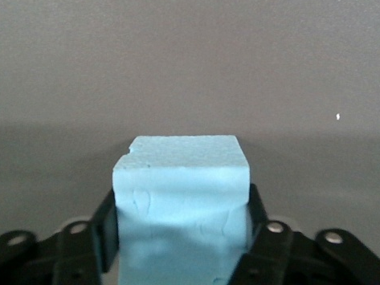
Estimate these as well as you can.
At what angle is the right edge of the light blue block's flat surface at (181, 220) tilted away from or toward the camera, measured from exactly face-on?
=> 1 degree toward the camera
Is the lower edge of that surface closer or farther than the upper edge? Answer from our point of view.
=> farther
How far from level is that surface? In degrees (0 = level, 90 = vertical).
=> 3 degrees
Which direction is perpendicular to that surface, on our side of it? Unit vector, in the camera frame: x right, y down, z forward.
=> (0.00, 0.22, -0.98)
